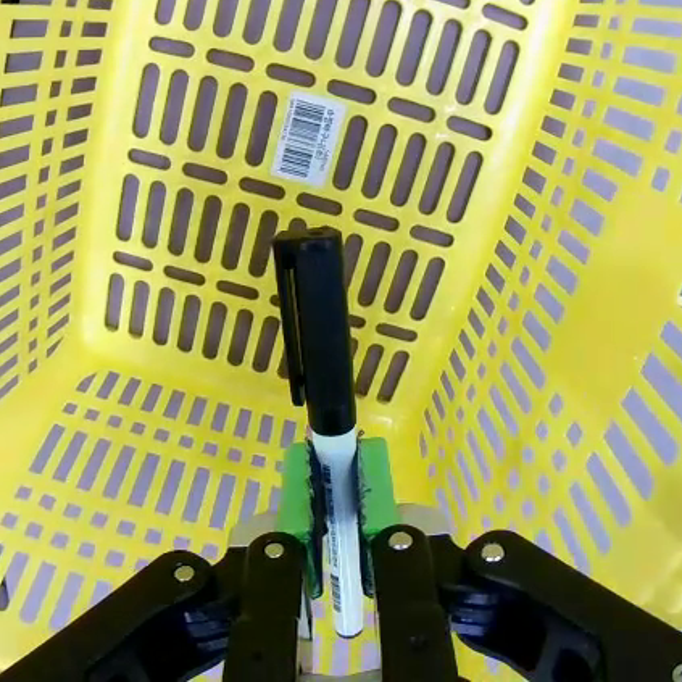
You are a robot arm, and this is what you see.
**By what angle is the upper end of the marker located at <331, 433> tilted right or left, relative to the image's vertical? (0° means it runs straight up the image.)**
left by 6 degrees

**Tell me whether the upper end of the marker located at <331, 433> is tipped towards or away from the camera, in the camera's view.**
towards

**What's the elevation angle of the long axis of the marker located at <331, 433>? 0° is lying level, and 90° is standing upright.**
7 degrees

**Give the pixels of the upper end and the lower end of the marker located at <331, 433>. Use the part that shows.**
<307, 228> and <354, 637>

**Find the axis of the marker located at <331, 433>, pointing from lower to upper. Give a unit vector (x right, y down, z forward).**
[-0.10, -0.93, -0.37]

